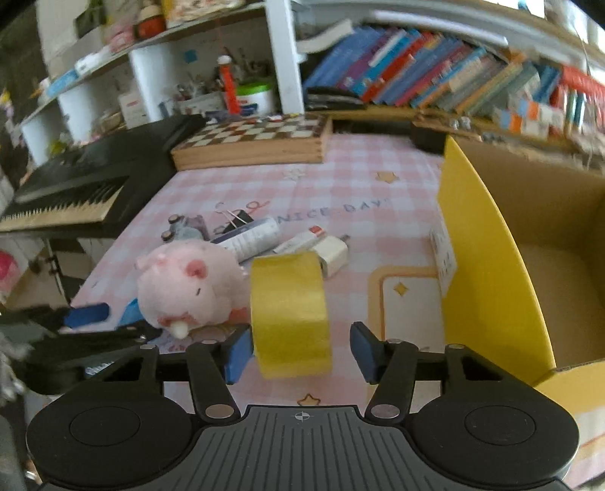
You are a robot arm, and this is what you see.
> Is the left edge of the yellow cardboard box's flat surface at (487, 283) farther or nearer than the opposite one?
farther
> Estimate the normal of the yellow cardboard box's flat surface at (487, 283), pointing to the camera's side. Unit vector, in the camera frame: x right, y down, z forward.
x=-0.98, y=-0.06, z=0.21
